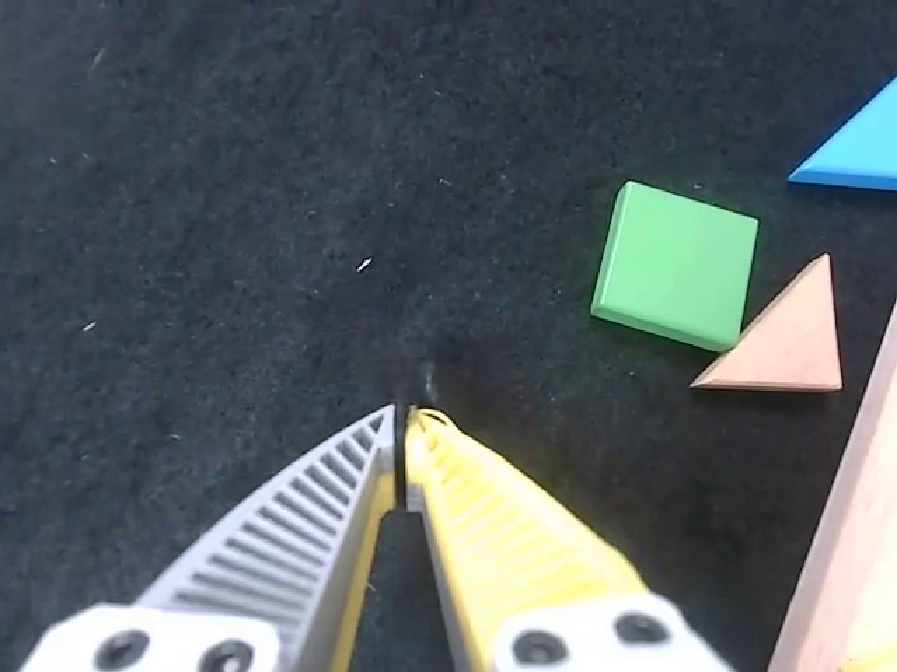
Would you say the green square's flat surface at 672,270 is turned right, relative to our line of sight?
Yes.

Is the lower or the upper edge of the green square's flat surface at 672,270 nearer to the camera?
The lower edge.

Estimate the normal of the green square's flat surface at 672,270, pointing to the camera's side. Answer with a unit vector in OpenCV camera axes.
(0.08, -0.20, -0.98)

